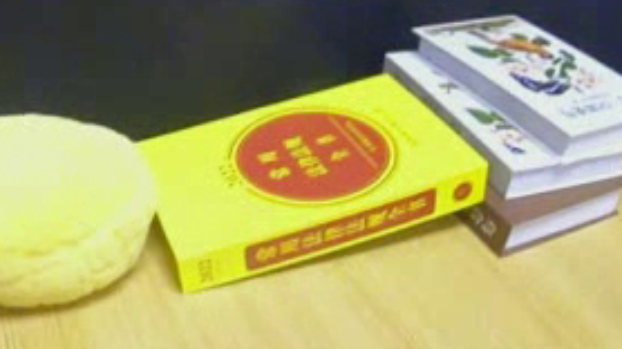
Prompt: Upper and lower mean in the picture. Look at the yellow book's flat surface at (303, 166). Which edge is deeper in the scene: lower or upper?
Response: Upper.

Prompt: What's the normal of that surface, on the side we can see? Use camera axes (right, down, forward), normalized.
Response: (-0.03, -0.76, -0.65)

